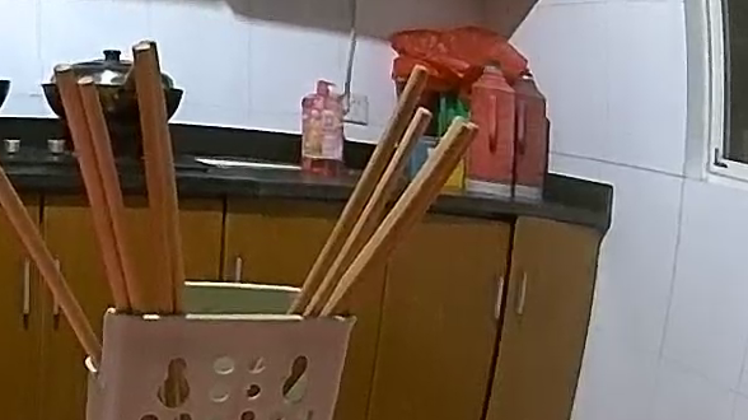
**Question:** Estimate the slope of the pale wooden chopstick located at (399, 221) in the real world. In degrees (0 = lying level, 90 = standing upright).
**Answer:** 57°.

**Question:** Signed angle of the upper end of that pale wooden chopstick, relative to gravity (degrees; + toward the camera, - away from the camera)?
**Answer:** 0

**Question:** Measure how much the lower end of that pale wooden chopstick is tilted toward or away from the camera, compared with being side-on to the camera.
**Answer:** 3° away from the camera.

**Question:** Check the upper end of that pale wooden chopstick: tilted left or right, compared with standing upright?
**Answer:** Right.

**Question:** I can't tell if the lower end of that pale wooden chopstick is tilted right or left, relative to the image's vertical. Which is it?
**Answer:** Left.

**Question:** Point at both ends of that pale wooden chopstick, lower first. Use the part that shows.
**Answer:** (320, 316) and (473, 125)

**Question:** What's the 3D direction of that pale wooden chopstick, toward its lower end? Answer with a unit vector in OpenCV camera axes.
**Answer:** x=-0.64, y=0.76, z=0.07

